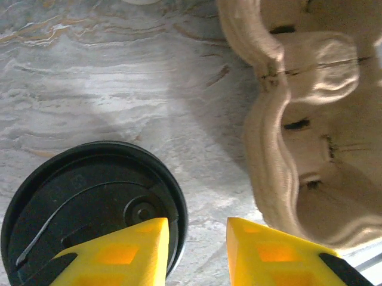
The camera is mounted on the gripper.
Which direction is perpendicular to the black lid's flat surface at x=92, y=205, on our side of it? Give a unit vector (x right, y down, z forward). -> x=0.33, y=-0.03, z=-0.94
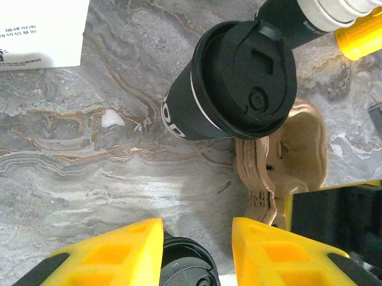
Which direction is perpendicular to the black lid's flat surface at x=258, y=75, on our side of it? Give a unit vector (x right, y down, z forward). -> x=0.46, y=-0.11, z=-0.88
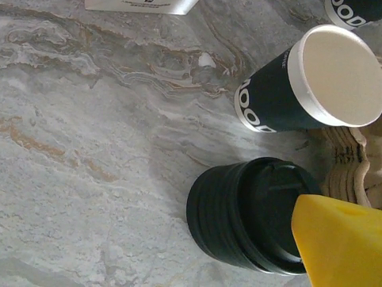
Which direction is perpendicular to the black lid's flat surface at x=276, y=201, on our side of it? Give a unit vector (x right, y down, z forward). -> x=0.49, y=-0.21, z=-0.85
